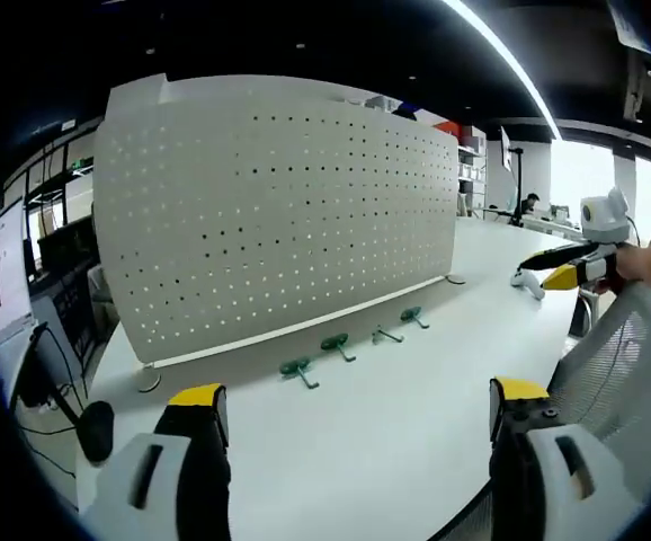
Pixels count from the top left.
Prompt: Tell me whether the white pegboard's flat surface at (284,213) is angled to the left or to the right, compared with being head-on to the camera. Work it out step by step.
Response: Normal (right, down, forward): [0.46, 0.28, -0.84]
Result: To the right.

